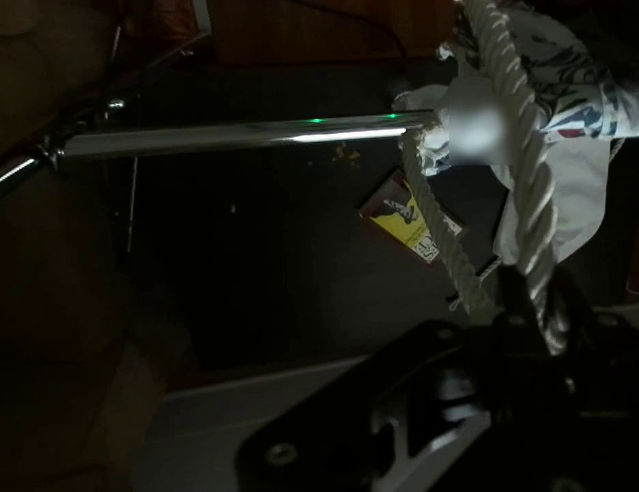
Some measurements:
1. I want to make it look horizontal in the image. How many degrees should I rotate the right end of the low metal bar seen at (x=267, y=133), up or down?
Turn it down by 4 deg.
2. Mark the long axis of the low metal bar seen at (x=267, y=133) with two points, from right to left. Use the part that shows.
(x=433, y=121) and (x=61, y=149)
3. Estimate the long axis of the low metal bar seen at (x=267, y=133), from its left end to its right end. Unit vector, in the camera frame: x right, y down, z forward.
(0.99, -0.13, -0.01)
